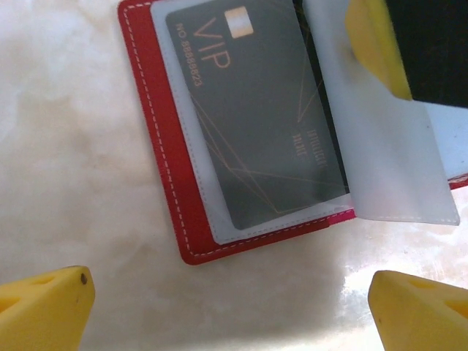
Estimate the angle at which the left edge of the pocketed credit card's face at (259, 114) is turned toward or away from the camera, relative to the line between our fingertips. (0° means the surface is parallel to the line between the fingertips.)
2 deg toward.

